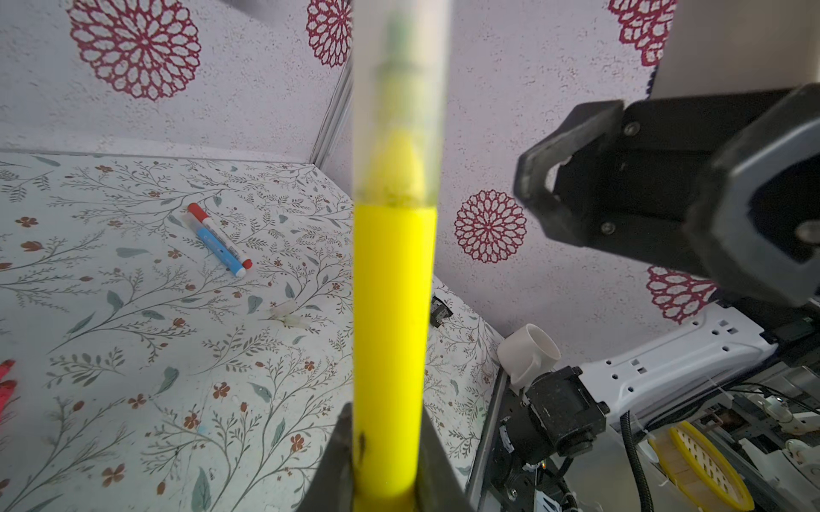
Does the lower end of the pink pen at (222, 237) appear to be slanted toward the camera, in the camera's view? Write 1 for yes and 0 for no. 1
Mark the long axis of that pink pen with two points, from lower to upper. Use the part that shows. (251, 267) and (189, 204)
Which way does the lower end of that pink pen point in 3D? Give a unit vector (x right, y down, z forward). [0.77, 0.62, -0.15]
